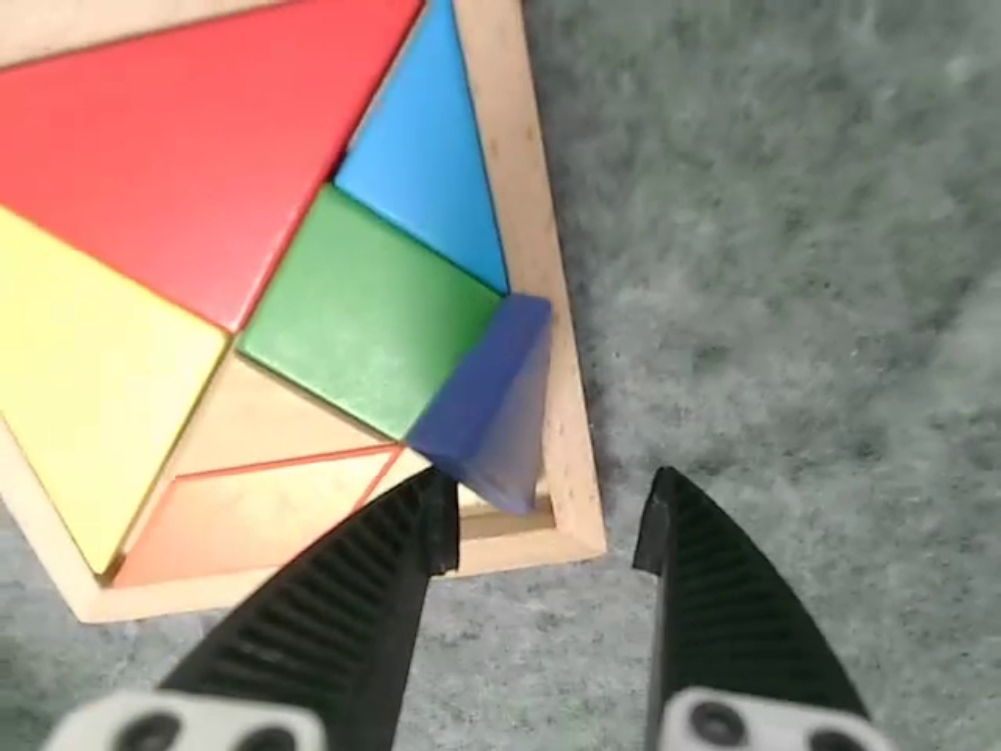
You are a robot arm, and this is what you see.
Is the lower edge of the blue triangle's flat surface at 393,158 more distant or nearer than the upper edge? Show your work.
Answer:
Normal (right, down, forward): x=-0.02, y=0.48, z=-0.88
Result: More distant.
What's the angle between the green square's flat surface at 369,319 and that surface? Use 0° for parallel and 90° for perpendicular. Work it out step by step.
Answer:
Normal (right, down, forward): x=0.01, y=0.40, z=-0.92
Other normal: x=-0.02, y=0.48, z=-0.88
Result: 6 degrees.
